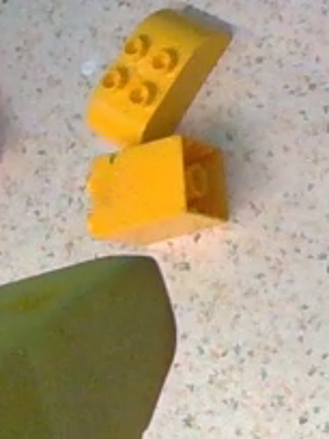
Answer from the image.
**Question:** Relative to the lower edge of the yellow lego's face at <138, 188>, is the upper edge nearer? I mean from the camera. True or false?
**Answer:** False

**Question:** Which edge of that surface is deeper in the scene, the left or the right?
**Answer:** Left

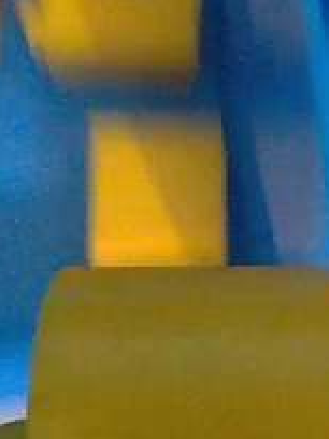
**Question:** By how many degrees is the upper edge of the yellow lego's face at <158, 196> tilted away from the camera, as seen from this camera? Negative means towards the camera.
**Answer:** 6

